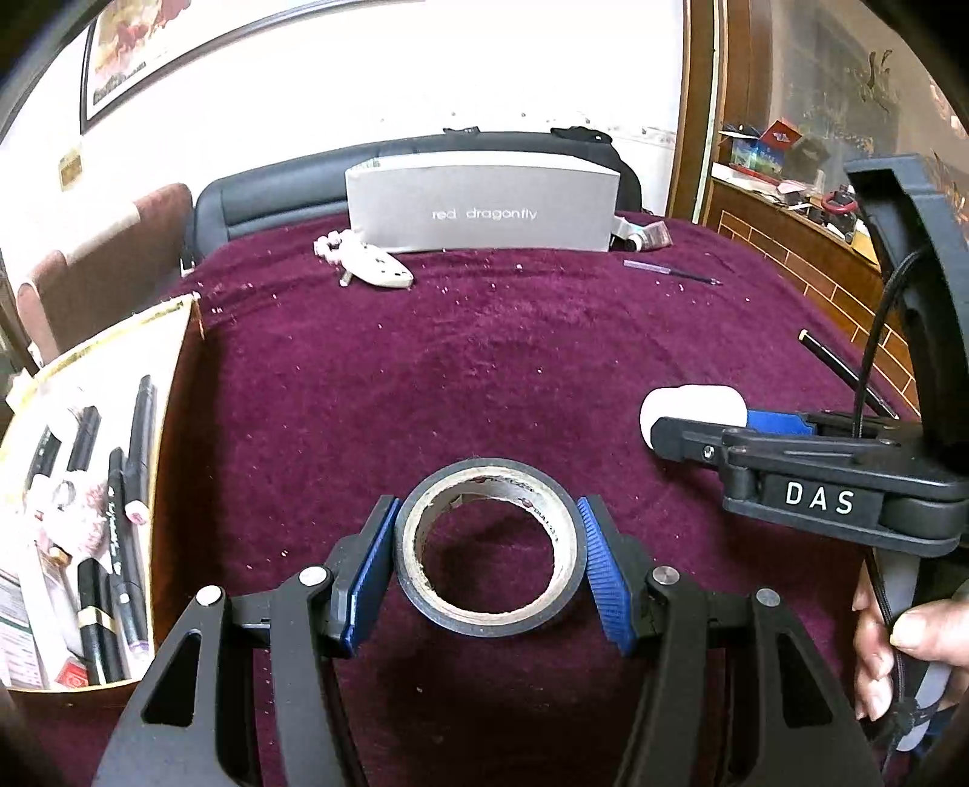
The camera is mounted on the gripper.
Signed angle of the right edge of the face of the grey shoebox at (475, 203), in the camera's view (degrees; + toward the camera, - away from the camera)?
-4

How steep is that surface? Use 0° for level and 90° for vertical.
89 degrees.

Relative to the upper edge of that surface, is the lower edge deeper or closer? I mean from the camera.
Deeper.

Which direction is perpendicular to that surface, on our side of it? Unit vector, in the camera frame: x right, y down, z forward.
[0.09, 0.68, -0.73]

